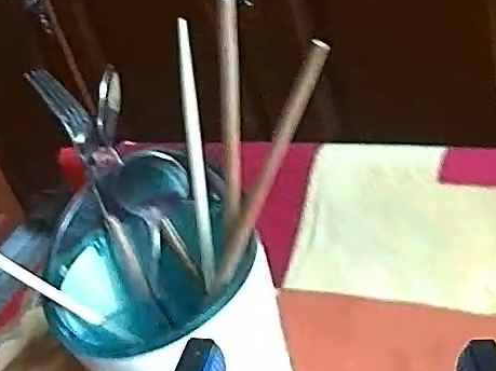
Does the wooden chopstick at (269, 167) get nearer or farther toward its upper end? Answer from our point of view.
Nearer
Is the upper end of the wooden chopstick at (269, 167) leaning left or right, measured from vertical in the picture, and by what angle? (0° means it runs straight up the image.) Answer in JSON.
{"direction": "right", "degrees": 23}
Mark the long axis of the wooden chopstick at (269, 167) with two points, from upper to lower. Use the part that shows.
(324, 42) and (217, 292)
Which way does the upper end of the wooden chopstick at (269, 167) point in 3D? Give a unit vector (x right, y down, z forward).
x=0.33, y=-0.80, z=-0.50
